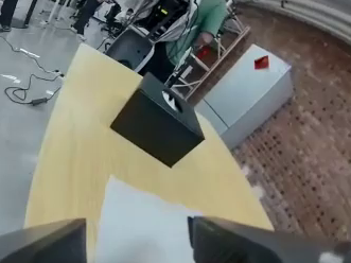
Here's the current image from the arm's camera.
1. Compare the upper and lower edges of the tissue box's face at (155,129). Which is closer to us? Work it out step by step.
Normal (right, down, forward): x=0.03, y=0.51, z=-0.86
Result: upper
